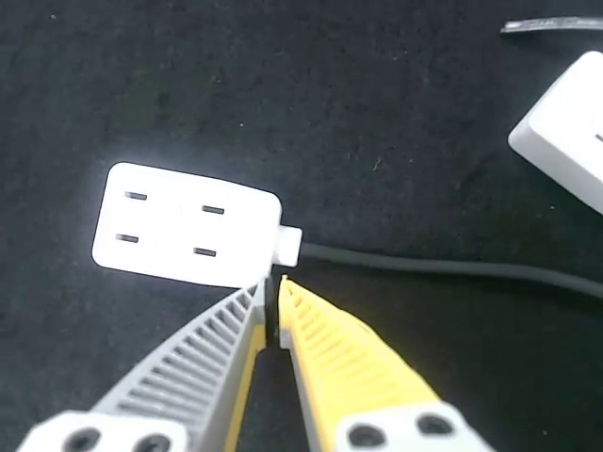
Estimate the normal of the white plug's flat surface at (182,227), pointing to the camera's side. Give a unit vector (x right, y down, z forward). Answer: x=0.04, y=-0.04, z=-1.00
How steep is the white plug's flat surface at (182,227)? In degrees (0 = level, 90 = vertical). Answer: 1 degree.
